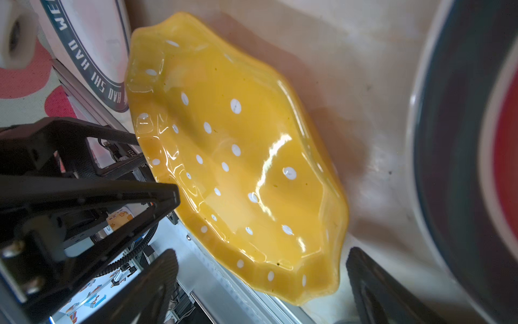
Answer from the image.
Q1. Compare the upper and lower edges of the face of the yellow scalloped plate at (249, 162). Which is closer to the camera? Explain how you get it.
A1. Normal (right, down, forward): [-0.58, 0.46, -0.67]
Result: the upper edge

